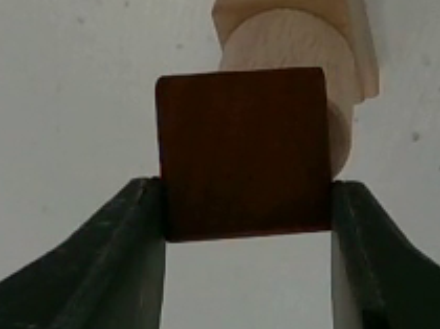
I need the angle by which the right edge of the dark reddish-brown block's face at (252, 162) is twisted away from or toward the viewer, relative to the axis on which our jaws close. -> away from the viewer by 2°
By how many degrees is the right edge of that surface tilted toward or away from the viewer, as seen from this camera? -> 0°
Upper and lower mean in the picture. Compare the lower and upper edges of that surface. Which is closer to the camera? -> the upper edge
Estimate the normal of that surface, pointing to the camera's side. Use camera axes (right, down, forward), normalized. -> [-0.04, 0.14, -0.99]
